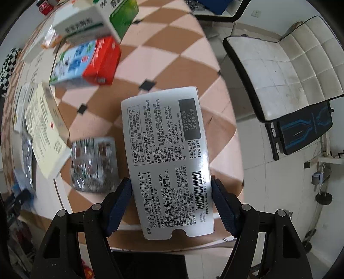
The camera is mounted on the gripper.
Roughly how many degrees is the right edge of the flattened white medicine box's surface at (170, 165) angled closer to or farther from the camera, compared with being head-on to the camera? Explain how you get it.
Normal (right, down, forward): (0.00, -0.04, -1.00)
Result: 0°
